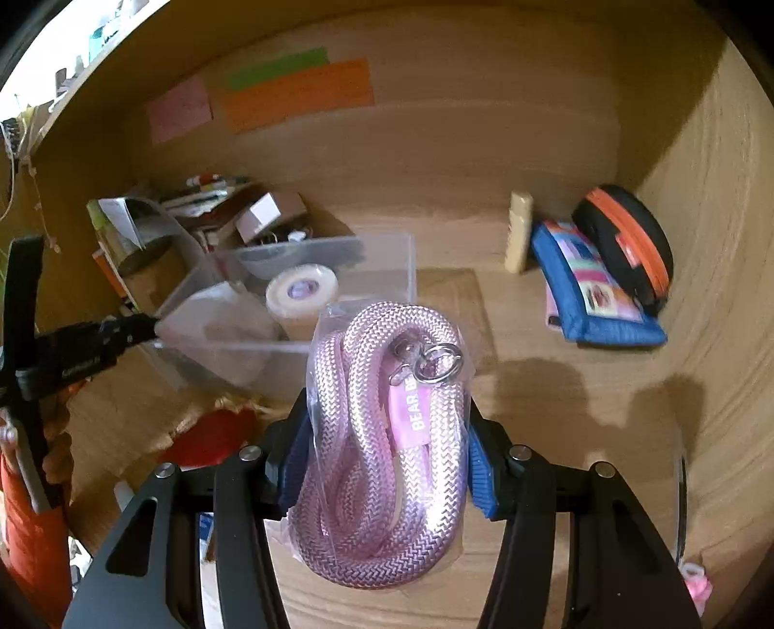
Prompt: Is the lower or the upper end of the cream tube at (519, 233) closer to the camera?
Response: upper

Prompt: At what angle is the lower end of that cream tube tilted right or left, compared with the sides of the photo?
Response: 5° left

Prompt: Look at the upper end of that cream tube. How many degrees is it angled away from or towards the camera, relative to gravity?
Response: 1° towards

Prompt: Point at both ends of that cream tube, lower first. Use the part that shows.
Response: (514, 273) and (522, 193)

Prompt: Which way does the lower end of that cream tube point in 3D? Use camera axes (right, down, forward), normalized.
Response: x=0.13, y=0.76, z=0.64

